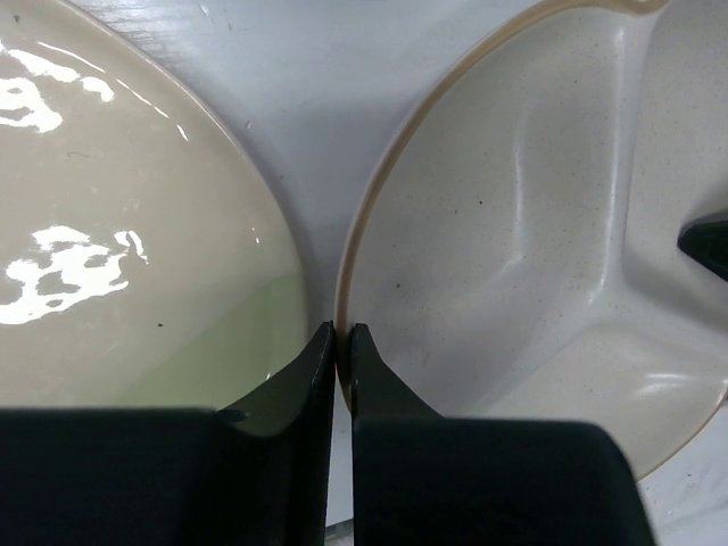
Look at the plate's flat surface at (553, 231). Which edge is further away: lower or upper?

Lower

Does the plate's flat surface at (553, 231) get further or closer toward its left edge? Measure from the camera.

Closer

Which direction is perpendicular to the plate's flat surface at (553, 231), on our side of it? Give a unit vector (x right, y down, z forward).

[0.25, 0.30, -0.92]

